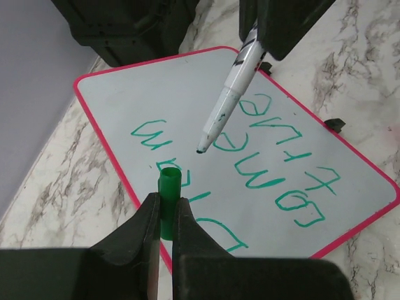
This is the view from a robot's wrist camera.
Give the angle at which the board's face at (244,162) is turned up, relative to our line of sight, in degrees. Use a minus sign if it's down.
41
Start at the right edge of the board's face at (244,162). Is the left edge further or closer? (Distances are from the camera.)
closer
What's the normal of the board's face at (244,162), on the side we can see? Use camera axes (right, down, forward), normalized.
(0.16, -0.66, -0.73)
